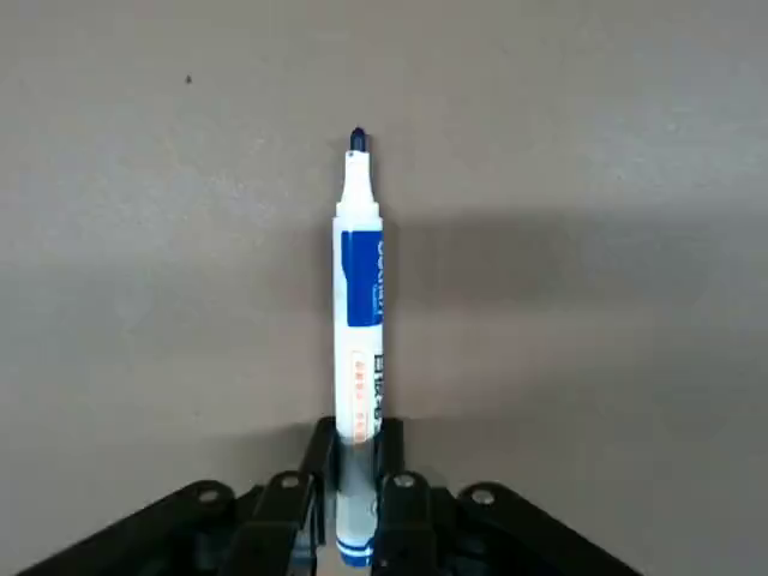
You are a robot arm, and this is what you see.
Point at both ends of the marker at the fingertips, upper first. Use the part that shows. (x=357, y=127) and (x=357, y=566)
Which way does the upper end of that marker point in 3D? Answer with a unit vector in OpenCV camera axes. (0.01, -1.00, -0.10)
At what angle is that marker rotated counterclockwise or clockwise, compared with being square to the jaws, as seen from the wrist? clockwise by 1 degree
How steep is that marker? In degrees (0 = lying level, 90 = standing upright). 1 degree
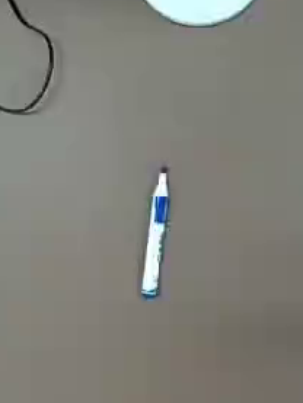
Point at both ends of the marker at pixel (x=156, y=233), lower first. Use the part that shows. (x=148, y=297) and (x=164, y=167)
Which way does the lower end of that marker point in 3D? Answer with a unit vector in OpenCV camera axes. (-0.12, 0.99, 0.02)
